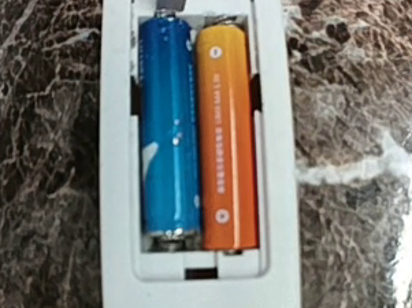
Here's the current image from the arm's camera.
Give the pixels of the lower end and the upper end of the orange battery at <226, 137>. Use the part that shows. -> <231, 250> and <220, 24>
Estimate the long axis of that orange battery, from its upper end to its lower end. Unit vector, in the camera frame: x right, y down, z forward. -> x=0.04, y=0.98, z=-0.21
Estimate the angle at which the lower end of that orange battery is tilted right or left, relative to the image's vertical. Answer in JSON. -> {"direction": "right", "degrees": 3}
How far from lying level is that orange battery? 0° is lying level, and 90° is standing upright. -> 0°
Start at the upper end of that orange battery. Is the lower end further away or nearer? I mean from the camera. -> Nearer
